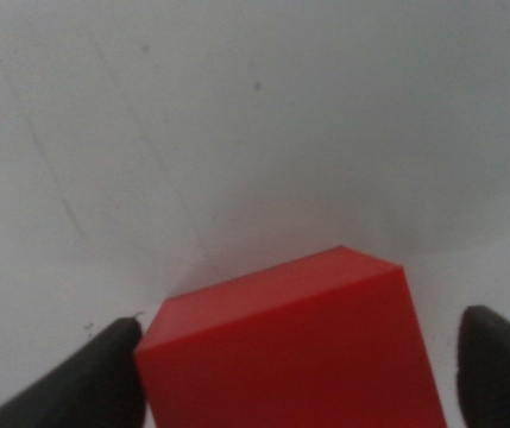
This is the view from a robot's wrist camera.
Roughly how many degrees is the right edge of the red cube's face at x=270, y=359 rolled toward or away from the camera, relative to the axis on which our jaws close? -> 6 degrees away.
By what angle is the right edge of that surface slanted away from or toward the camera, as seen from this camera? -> 4 degrees away.
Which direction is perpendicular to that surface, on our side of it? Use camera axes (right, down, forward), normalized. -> [0.03, -0.03, -1.00]
